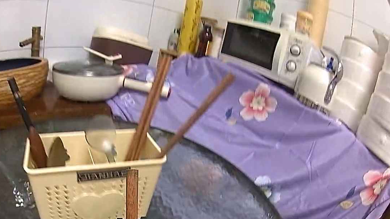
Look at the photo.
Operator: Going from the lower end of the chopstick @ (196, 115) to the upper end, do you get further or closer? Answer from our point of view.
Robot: closer
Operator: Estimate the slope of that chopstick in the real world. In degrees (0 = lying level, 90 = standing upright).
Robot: 63°
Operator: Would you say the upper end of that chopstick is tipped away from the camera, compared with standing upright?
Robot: yes
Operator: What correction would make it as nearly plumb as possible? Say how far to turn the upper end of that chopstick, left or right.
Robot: turn it left by 26°
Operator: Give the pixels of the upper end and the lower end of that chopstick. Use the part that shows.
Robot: (232, 74) and (159, 157)
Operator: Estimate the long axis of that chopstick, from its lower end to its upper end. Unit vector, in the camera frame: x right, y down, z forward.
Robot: x=0.66, y=-0.74, z=-0.12
